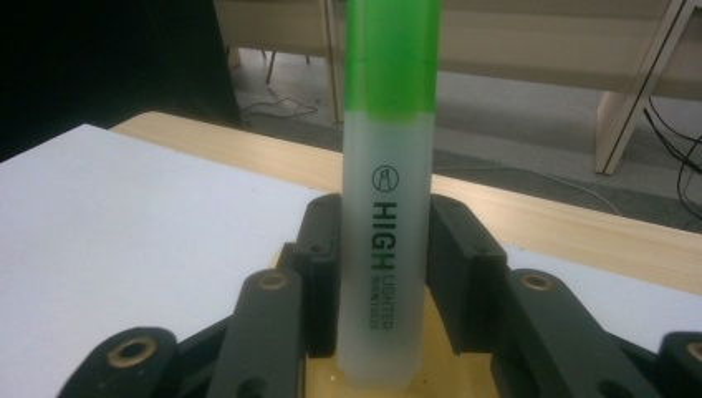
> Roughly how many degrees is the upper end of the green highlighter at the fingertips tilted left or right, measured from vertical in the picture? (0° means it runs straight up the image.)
1 degree right.
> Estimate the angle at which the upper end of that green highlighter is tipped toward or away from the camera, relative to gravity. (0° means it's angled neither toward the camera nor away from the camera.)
30 degrees away from the camera.
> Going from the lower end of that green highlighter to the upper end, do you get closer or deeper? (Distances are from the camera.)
Closer.
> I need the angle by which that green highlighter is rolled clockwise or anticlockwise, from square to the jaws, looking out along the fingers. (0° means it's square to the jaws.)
0 degrees.
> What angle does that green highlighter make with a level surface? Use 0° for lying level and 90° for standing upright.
60 degrees.
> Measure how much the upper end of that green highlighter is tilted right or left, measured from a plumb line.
1 degree right.
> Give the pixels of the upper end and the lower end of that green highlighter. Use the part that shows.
389,0 and 380,388
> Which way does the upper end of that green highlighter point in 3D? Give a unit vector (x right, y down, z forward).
(0.01, -0.98, -0.18)
